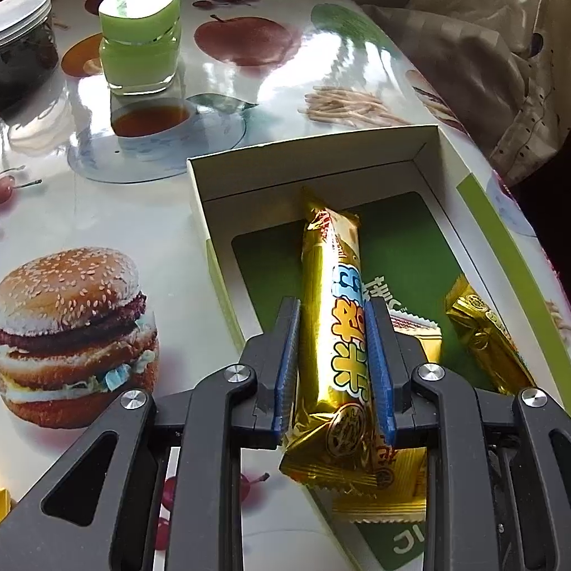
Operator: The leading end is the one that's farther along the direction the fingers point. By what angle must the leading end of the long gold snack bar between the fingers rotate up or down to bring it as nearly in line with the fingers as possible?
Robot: turn it 28° down
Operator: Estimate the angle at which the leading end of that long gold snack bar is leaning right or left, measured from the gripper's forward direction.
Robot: 1° right
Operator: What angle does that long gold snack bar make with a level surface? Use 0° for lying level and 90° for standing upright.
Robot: 16°
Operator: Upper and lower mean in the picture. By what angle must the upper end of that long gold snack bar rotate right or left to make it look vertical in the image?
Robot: 0°
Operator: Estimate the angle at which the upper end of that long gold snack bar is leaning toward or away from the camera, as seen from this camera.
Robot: 32° away
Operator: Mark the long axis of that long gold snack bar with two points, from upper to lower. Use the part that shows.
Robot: [333, 196] and [331, 494]
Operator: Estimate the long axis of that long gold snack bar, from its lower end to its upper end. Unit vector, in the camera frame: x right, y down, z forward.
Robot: x=0.10, y=-0.80, z=0.59
